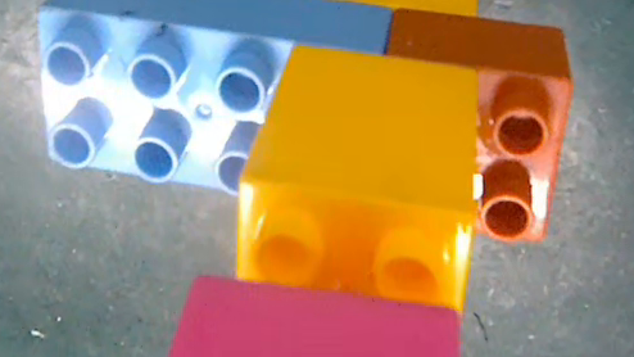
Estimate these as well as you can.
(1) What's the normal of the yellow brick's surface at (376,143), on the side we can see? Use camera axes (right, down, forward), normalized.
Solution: (0.07, -0.80, -0.60)
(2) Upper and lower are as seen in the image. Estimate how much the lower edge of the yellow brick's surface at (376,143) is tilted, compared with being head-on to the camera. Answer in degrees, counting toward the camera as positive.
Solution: 56
